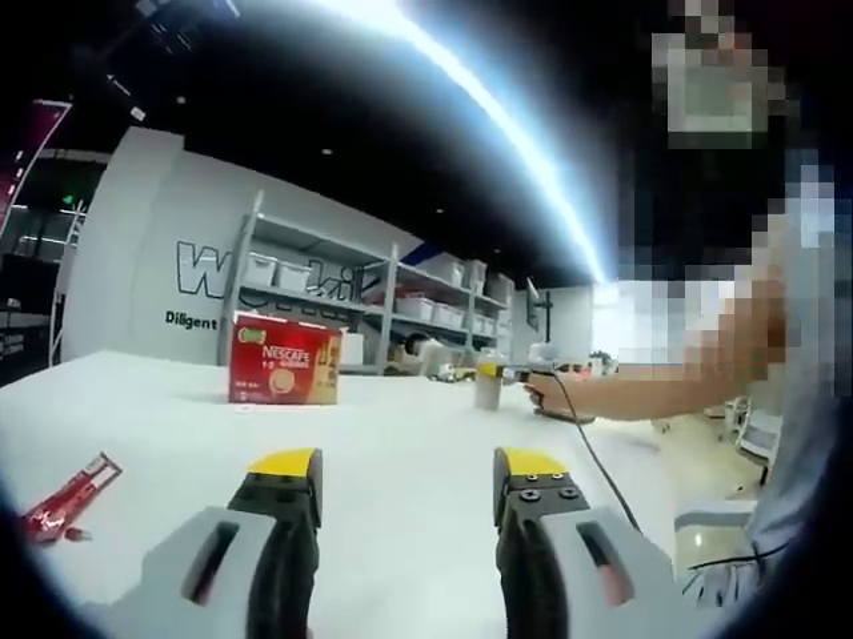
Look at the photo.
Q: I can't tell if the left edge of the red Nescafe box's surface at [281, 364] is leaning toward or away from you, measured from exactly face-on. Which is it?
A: toward
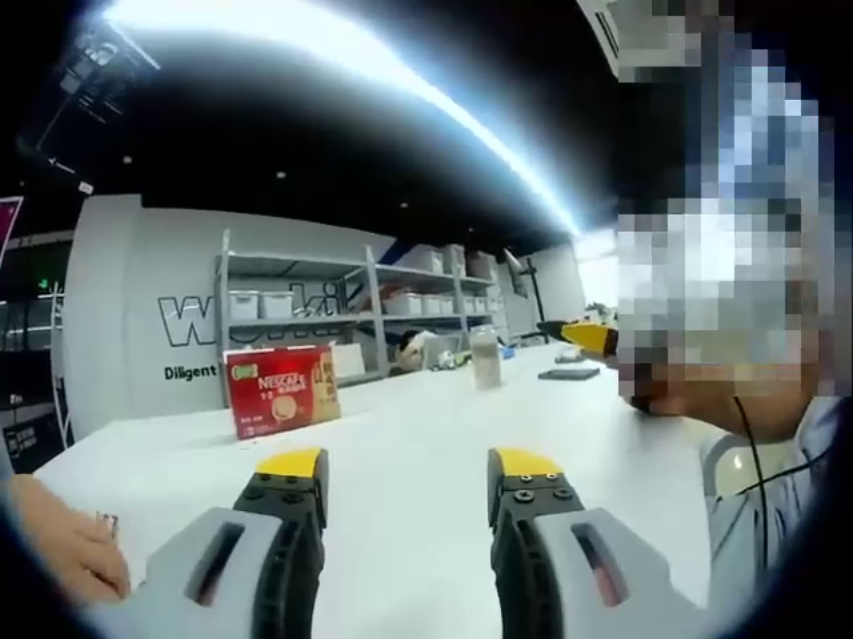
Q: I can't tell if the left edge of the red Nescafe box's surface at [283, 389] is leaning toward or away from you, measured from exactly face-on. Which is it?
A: toward
